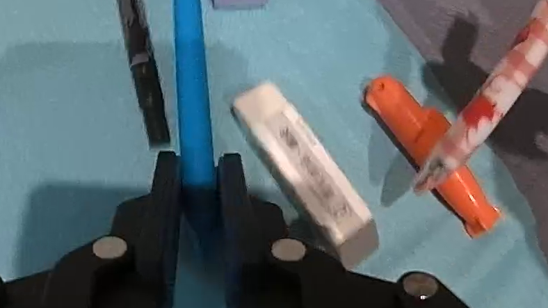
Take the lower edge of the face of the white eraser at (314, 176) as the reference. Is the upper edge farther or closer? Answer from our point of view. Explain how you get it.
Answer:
Normal (right, down, forward): (0.19, -0.33, -0.93)
Result: Farther.
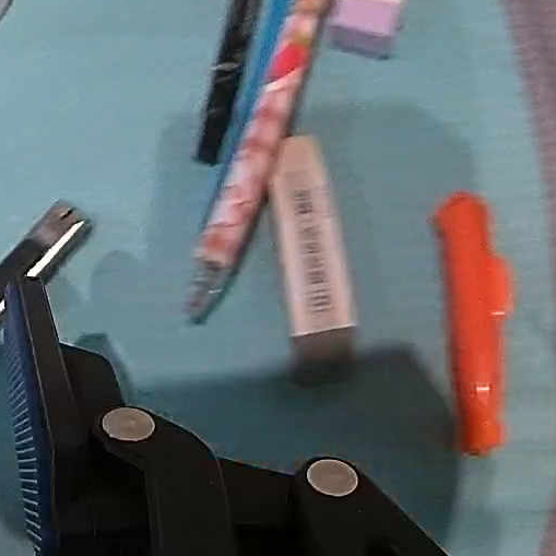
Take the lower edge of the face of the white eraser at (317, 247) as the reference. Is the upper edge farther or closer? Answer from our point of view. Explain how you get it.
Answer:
Normal (right, down, forward): (0.03, -0.31, -0.95)
Result: Farther.
